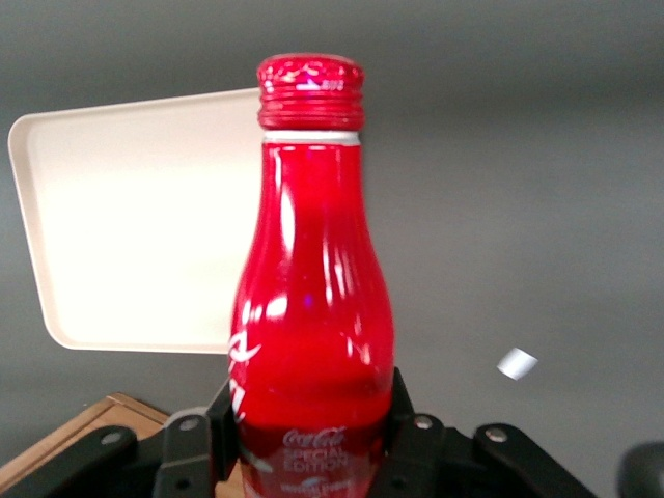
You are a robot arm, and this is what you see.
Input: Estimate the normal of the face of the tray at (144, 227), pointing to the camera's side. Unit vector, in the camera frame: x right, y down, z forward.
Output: [-0.20, 0.16, -0.97]
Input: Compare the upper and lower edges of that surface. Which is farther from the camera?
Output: lower
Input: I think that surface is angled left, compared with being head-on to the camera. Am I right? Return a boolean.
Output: true
